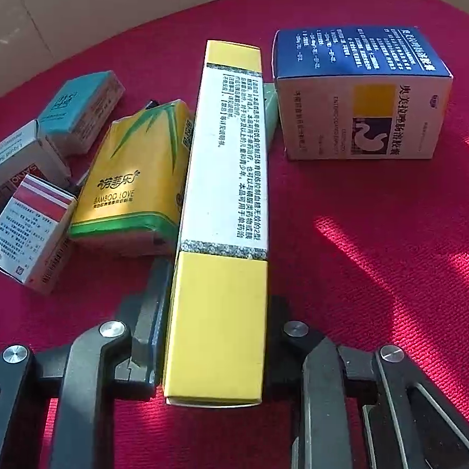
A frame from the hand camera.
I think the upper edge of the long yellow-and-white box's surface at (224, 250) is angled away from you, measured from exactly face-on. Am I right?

Yes

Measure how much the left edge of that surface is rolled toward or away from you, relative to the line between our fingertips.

Toward by 2°

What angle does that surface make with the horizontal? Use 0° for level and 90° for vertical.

20°

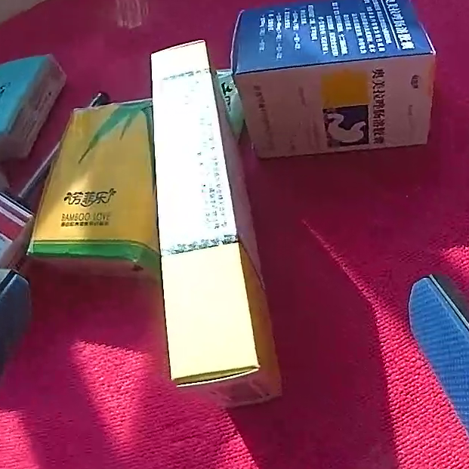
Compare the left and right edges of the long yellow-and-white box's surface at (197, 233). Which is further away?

Left

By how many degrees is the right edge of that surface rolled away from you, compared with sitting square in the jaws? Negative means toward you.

-16

